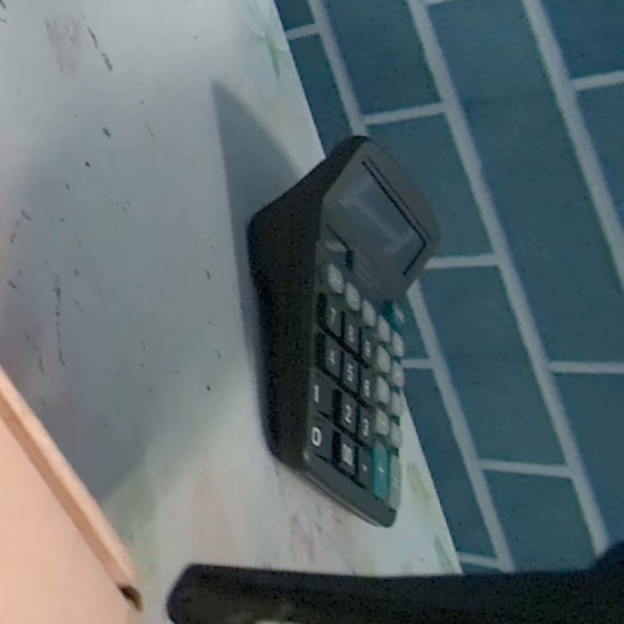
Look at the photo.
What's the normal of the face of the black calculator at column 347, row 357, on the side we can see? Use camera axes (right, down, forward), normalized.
(0.96, 0.01, -0.28)

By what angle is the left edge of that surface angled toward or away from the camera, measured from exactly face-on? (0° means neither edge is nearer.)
75° toward the camera

